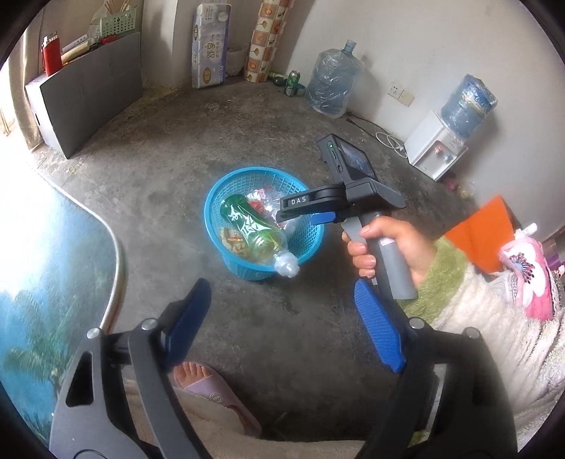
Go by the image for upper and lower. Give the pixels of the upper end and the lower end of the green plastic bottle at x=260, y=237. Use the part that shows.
x=227, y=197 and x=295, y=276
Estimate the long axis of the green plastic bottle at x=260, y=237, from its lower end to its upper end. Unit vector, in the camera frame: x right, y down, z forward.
x=-0.61, y=-0.64, z=0.46
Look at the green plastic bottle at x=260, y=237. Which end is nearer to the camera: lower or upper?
Lower.
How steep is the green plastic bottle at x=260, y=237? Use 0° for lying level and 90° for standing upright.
15 degrees.
